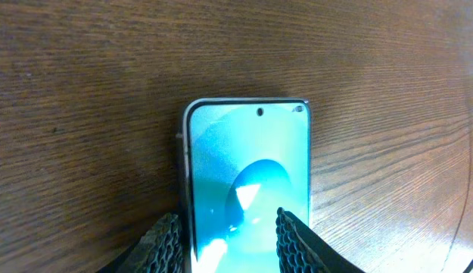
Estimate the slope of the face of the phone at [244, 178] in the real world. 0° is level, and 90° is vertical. 2 deg
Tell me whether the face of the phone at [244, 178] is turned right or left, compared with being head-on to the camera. right
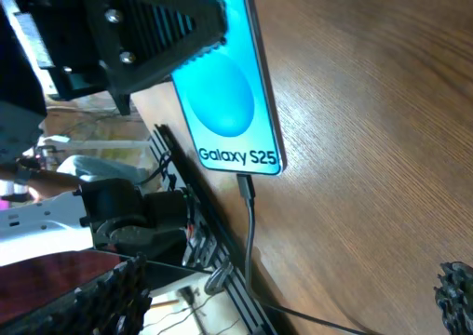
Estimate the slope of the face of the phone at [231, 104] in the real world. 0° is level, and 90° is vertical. 27 deg
